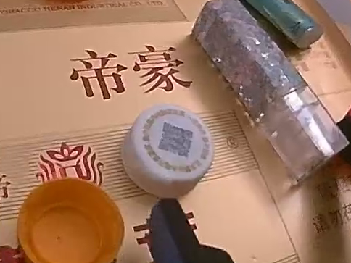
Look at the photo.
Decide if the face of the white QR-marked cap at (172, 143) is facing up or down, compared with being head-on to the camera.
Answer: up
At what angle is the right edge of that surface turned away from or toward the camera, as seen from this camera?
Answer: away from the camera by 22°
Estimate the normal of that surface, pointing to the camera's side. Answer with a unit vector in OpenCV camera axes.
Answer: (0.34, -0.46, -0.82)
